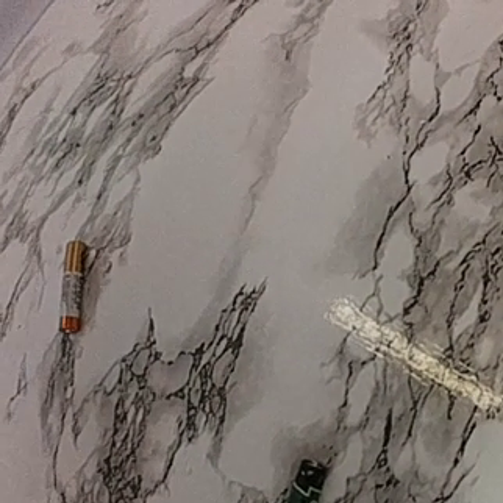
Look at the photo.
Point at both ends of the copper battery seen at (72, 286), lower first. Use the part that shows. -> (70, 331) and (76, 241)
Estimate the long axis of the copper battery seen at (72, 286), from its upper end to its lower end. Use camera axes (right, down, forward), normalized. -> [0.02, 0.93, -0.37]
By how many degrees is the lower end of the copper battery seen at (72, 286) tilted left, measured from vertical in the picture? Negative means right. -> 4
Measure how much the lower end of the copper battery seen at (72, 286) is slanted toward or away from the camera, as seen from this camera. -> 18 degrees toward
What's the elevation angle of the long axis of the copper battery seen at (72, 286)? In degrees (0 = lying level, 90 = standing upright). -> 0 degrees
